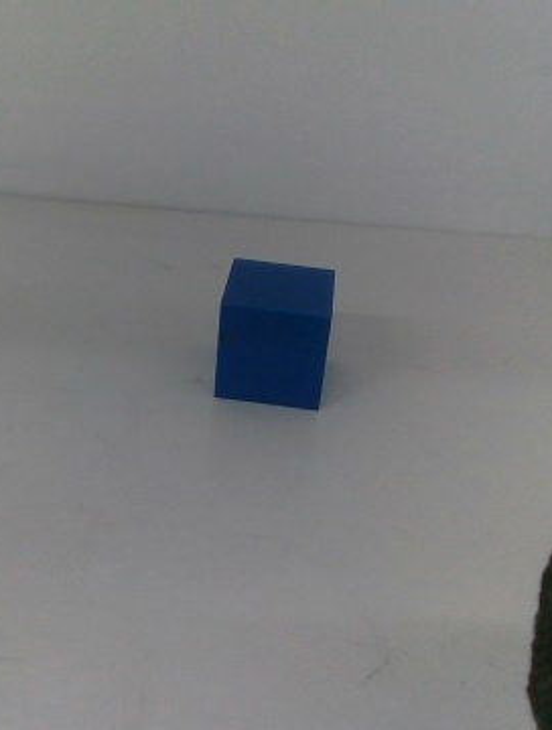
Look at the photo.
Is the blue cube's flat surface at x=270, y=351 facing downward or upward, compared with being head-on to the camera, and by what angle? 31° down.
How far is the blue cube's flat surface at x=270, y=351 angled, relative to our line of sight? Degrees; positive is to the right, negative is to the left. -5
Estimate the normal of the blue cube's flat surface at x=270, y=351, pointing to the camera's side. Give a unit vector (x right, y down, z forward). [-0.06, 0.53, -0.85]
